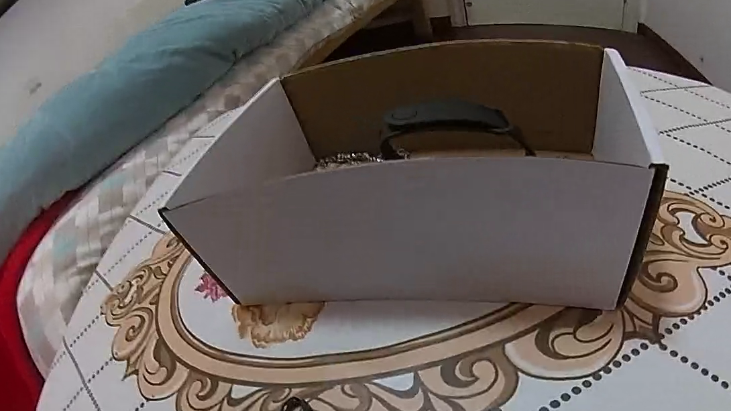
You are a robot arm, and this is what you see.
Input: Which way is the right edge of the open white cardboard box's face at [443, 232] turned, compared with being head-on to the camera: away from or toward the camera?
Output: Toward.
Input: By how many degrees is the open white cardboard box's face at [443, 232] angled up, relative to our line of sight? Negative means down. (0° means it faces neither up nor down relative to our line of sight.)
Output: -45
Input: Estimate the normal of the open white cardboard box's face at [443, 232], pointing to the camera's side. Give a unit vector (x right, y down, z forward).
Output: x=-0.24, y=0.66, z=-0.71
